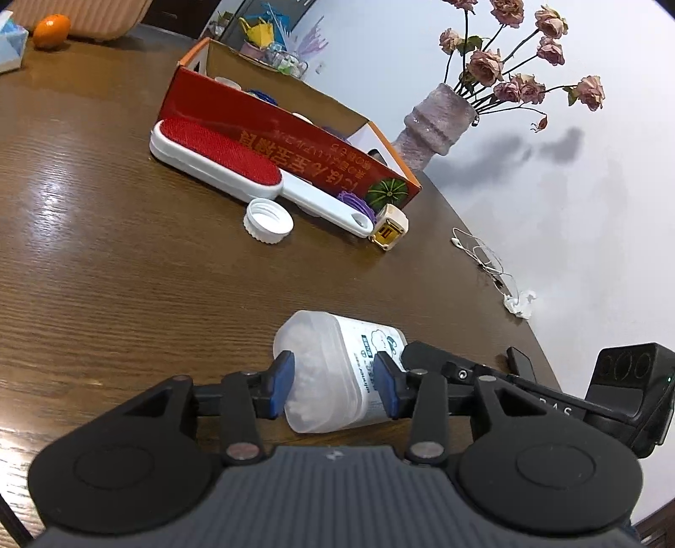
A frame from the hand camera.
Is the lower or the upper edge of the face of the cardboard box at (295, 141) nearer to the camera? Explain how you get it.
Normal (right, down, forward): [0.22, 0.78, -0.59]
Result: upper

